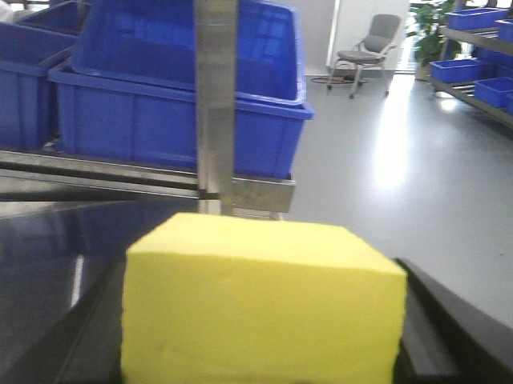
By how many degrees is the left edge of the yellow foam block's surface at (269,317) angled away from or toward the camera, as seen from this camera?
Toward by 5°.

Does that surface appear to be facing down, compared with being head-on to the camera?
Yes.

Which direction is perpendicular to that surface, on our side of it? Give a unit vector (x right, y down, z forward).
(0.04, 0.27, -0.96)

